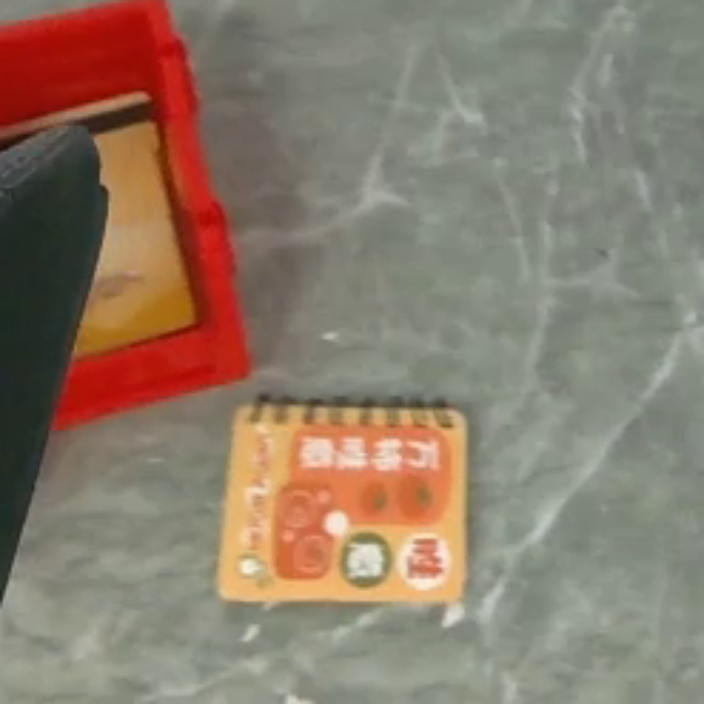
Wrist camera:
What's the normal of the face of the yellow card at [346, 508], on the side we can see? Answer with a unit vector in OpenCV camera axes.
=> [0.00, -0.24, -0.97]
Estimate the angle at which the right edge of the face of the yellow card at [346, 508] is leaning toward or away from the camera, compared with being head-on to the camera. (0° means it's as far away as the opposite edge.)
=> 0°
